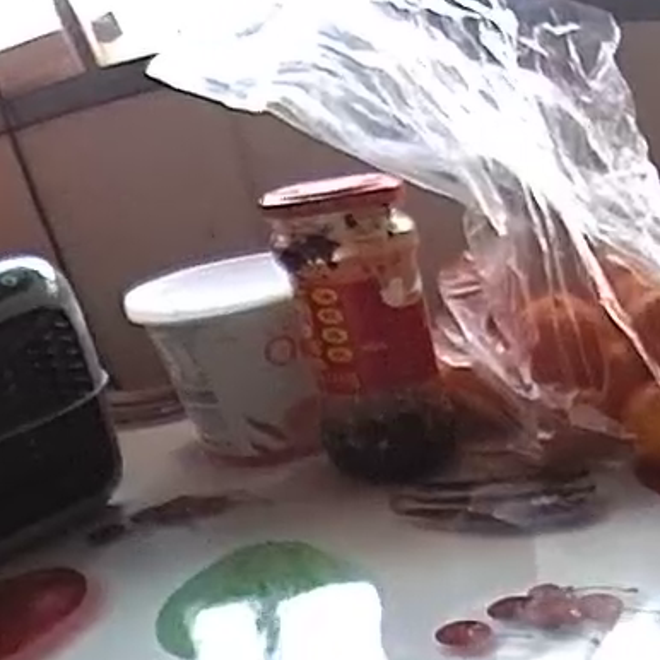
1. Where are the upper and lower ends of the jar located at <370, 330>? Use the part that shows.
<331, 178> and <401, 484>
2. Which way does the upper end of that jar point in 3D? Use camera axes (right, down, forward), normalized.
(-0.19, -0.95, -0.25)
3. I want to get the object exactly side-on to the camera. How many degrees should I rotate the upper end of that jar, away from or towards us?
Turn it away from us by 15 deg.
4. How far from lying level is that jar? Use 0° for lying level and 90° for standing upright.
89 deg.
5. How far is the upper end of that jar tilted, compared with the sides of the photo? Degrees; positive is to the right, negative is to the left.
-13
